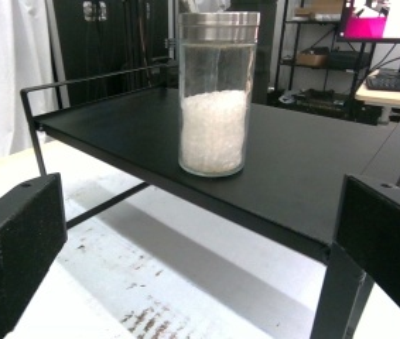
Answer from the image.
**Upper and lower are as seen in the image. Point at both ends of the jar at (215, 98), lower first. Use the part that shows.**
(214, 176) and (216, 11)

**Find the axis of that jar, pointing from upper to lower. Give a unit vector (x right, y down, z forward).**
x=0.01, y=0.90, z=0.45

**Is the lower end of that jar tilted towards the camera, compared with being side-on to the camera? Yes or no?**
No

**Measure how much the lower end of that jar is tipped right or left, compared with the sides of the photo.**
Left by 1 degree

